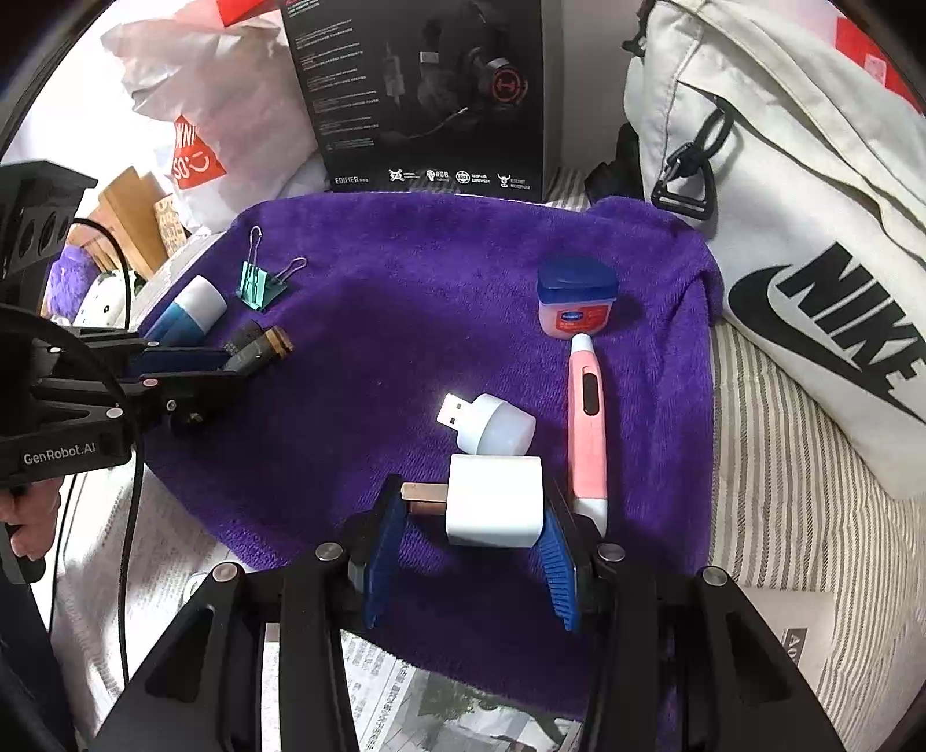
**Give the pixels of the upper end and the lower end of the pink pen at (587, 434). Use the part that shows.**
(580, 334) and (588, 535)

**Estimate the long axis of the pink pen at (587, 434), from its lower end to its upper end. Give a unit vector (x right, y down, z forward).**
(0.13, -0.81, 0.57)

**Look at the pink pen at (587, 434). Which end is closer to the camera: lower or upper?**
lower

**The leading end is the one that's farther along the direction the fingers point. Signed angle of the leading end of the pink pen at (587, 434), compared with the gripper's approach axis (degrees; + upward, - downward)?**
43

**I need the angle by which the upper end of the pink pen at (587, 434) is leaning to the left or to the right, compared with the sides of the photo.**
2 degrees left

